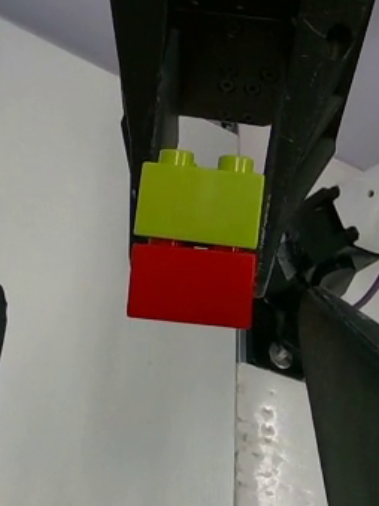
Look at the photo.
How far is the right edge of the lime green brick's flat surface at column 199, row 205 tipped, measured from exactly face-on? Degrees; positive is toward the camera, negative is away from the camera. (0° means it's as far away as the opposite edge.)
1
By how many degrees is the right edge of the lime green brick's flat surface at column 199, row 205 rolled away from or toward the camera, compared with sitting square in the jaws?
Toward by 4 degrees
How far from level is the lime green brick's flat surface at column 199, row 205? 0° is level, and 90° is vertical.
44 degrees
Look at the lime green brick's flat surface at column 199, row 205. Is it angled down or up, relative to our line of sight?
Up
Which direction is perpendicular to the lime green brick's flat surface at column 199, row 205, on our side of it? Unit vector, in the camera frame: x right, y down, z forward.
[-0.04, -0.09, -1.00]
